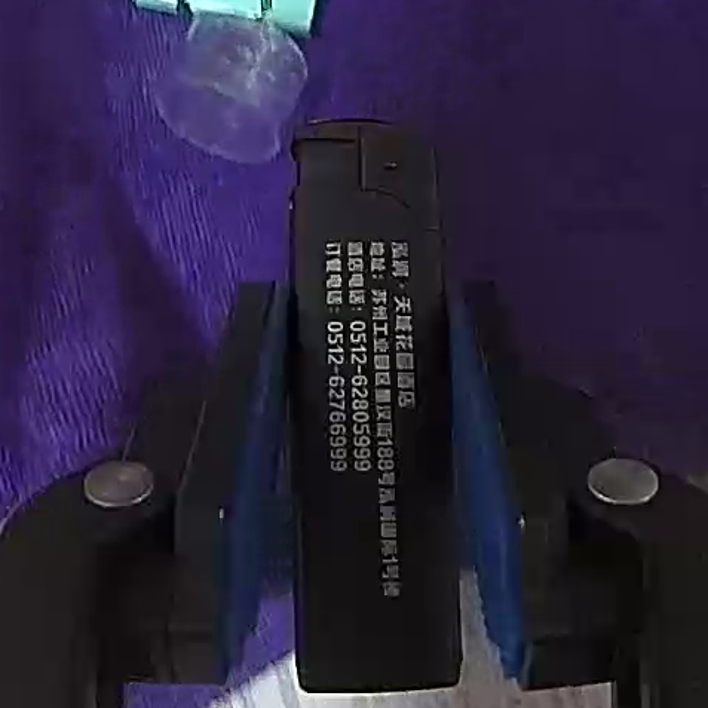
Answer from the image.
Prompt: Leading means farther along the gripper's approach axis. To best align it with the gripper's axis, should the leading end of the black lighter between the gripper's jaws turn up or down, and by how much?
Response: turn it 43 degrees down

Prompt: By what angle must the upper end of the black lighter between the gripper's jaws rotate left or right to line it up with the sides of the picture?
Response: 0 degrees

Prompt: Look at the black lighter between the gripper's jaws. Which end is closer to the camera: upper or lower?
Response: lower

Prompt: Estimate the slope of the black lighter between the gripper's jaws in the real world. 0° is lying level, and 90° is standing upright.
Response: 2 degrees

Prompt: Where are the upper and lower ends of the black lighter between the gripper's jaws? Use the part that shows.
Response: (371,122) and (371,692)

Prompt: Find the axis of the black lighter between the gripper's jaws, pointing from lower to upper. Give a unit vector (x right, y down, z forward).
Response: (0.01, -0.97, 0.25)

